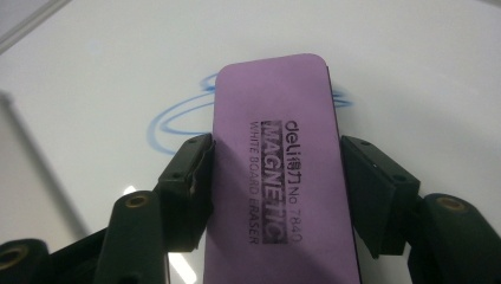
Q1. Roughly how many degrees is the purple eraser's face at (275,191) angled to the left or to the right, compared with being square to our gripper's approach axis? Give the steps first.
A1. Normal (right, down, forward): (-0.15, -0.36, -0.92)
Fingers: (-0.01, -0.31, 0.95)
Result: left by 12°

